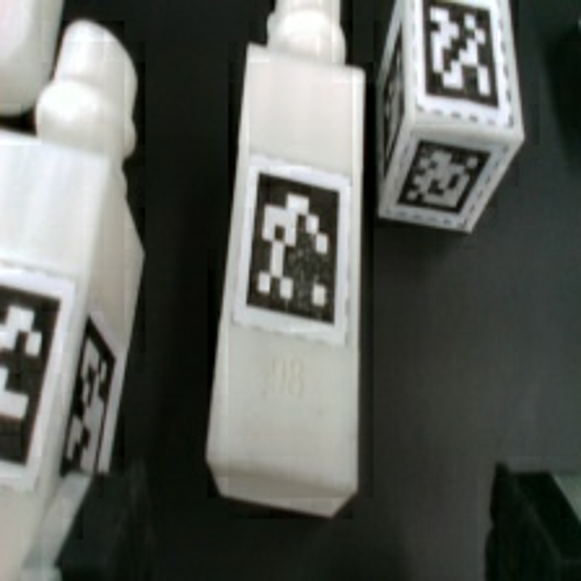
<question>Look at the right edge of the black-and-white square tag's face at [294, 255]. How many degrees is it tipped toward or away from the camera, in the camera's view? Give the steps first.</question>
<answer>Normal (right, down, forward): x=0.07, y=-0.42, z=-0.90
Result: 5° away</answer>
